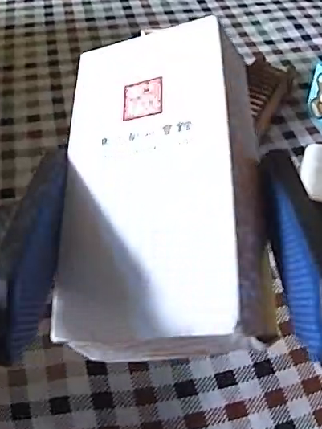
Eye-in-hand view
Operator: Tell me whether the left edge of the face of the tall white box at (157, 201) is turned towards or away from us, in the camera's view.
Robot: Away.
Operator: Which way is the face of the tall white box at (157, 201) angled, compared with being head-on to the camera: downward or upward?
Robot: Up.
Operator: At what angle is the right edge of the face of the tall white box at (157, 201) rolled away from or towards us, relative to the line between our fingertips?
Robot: Towards by 24 deg.
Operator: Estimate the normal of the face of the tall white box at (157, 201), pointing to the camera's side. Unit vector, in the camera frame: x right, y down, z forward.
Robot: [-0.41, -0.31, -0.86]
